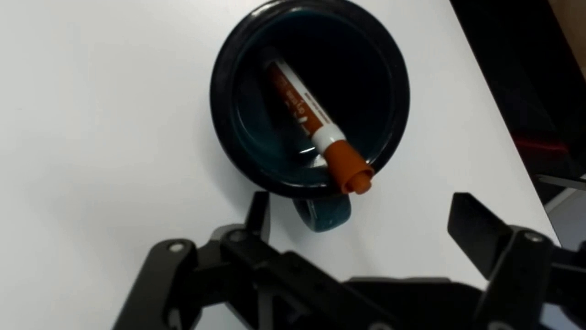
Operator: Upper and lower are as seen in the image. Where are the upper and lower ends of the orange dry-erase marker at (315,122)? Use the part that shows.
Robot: (262,49) and (365,191)
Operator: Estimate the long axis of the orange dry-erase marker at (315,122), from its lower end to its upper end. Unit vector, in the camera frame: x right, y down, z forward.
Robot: x=-0.43, y=-0.71, z=0.55
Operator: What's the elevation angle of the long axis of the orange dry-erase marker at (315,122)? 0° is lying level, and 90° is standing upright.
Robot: 47°
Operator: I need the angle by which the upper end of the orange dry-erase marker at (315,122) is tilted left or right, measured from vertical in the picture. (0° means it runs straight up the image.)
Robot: 36° left
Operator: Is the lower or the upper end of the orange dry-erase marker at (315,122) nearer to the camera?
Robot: lower
